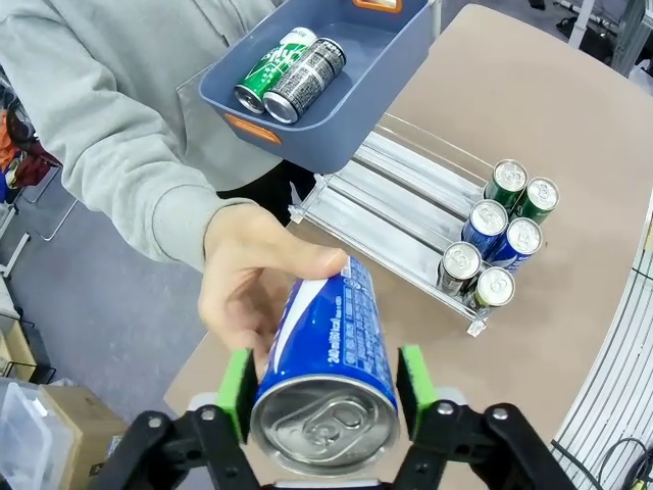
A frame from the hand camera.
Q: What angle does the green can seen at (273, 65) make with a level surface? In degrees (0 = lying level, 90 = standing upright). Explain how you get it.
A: Ends: upper (309, 29); lower (239, 102)
Axis, lower to upper (right, down, forward): (0.58, -0.81, 0.12)
Up: (-0.18, -0.32, -0.93)
Result: 3°.
